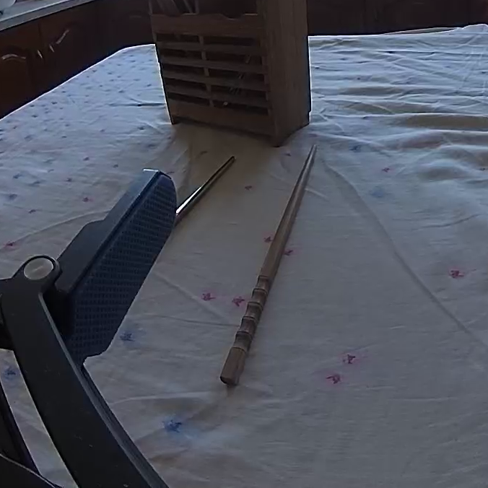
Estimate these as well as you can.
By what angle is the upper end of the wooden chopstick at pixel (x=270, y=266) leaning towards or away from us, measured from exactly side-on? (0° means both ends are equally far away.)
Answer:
51° away
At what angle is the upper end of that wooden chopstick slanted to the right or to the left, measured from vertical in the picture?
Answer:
20° right
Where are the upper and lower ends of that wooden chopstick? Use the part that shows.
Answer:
(x=315, y=145) and (x=226, y=385)
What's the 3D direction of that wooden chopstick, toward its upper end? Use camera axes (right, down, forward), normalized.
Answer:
x=0.30, y=-0.62, z=0.73
